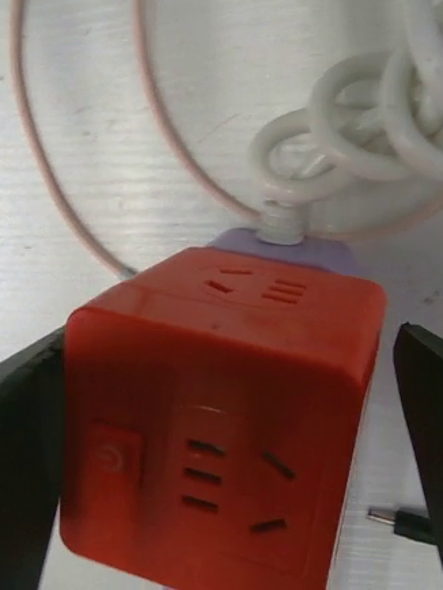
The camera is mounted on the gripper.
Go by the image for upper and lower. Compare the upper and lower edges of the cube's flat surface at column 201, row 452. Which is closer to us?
Upper.

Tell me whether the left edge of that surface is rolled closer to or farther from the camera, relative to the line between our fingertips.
Farther.

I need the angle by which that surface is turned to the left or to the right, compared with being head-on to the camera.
Left by 17°.

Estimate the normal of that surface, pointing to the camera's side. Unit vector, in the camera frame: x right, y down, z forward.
(-0.24, 0.23, -0.94)

